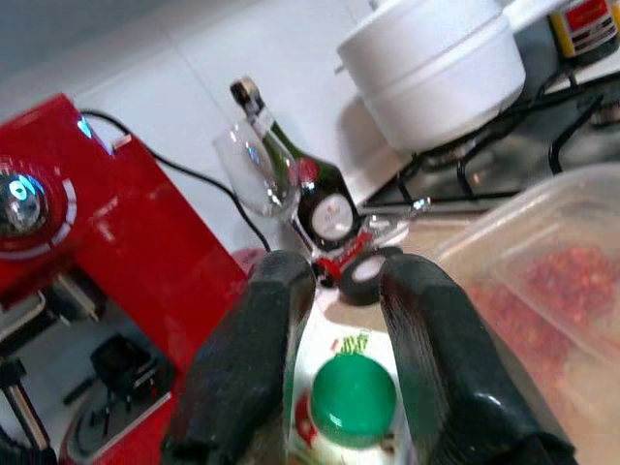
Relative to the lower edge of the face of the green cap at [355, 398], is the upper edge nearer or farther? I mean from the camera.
Farther
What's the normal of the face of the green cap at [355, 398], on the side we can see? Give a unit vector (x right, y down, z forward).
x=0.02, y=-0.77, z=-0.63
